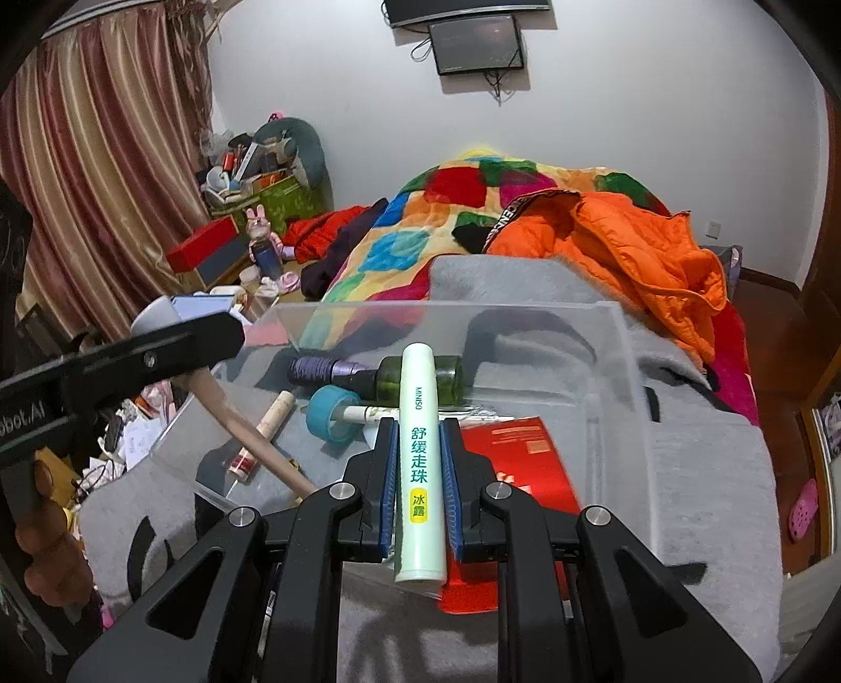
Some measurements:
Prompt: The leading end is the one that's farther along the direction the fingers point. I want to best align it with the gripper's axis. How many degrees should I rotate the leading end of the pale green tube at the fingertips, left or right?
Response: Turn it right by 1°.

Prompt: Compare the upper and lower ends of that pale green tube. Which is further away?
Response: Upper.

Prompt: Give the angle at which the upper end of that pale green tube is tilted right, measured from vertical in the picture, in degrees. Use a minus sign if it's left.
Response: -1

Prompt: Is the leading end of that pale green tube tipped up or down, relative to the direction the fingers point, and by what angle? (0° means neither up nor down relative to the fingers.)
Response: Up by 30°.

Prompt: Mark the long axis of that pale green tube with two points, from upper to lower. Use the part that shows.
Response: (417,343) and (423,586)

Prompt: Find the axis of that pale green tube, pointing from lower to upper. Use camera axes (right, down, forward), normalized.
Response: x=-0.02, y=-0.68, z=0.73

